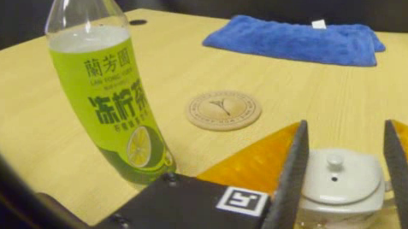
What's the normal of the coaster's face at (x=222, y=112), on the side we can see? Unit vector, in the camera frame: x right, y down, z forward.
(-0.15, -0.83, -0.54)

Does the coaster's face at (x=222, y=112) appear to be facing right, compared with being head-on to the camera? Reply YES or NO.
NO

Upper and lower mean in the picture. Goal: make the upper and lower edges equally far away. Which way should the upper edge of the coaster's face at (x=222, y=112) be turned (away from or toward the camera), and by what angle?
turn it toward the camera by 57°

